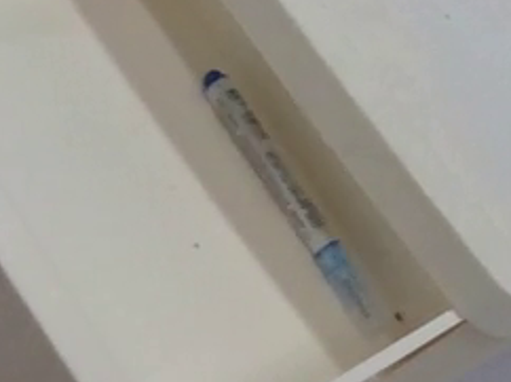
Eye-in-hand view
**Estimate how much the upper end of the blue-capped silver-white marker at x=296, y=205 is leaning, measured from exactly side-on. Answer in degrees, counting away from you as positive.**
11

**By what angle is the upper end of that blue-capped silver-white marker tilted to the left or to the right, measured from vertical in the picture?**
Left by 33 degrees.

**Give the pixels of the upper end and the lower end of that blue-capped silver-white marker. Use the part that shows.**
x=208, y=72 and x=379, y=331

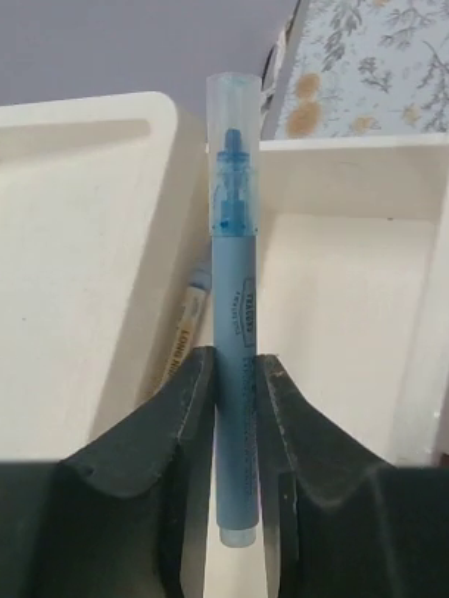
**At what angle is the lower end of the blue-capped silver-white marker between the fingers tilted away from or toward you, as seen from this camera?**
Away by 4 degrees.

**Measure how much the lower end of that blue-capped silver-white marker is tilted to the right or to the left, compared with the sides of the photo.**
0 degrees.

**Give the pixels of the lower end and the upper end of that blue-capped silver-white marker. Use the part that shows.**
x=236, y=547 and x=235, y=74

